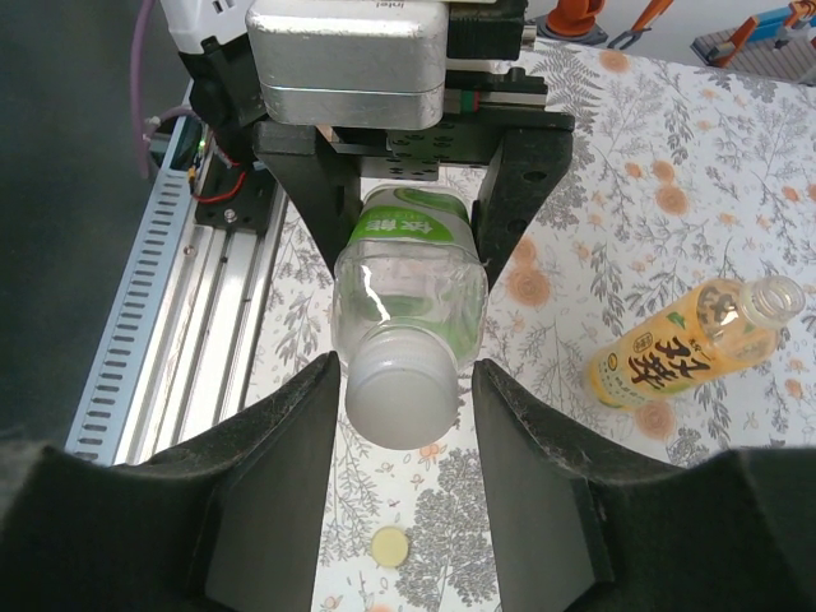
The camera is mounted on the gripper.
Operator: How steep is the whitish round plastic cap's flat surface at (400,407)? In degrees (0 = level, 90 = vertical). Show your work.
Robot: Normal (right, down, forward): [0.01, 0.38, -0.92]
Up: [0.12, -0.38, -0.92]
Result: 45 deg.
